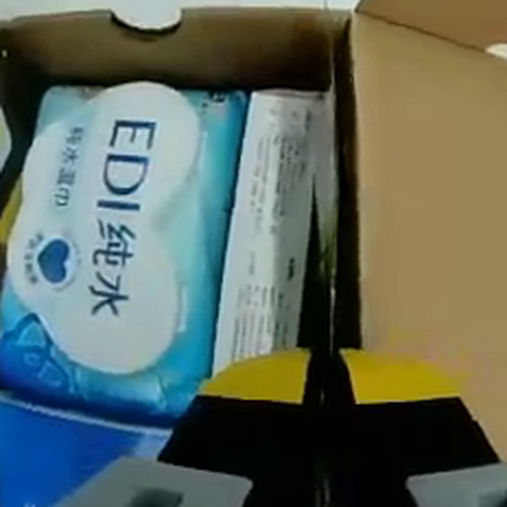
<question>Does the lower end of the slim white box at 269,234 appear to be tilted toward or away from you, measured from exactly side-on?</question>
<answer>Toward me.</answer>
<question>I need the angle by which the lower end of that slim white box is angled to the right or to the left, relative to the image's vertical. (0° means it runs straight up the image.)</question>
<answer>To the left by 6 degrees.</answer>
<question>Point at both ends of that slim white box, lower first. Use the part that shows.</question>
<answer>253,378 and 286,90</answer>
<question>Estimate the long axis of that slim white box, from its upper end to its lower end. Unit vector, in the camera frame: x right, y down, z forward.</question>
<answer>x=-0.12, y=0.98, z=-0.17</answer>
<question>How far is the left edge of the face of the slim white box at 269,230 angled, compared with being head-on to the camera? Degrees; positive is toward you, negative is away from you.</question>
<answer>-5</answer>
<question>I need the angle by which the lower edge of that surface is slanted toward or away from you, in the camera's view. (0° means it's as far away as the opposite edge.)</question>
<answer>Toward me by 13 degrees.</answer>
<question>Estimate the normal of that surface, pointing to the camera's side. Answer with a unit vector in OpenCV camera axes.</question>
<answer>x=-0.12, y=-0.18, z=-0.98</answer>
